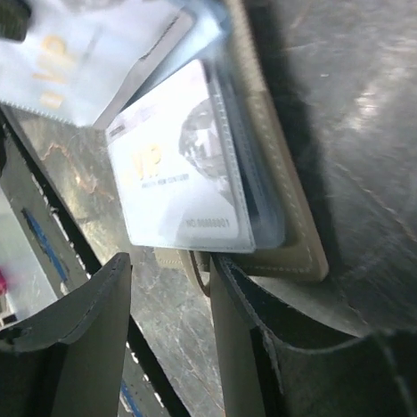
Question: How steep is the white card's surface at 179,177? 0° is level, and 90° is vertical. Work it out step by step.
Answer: Normal (right, down, forward): x=-0.75, y=0.26, z=-0.60
Up: x=-0.74, y=0.29, z=-0.60
Result: 2 degrees.

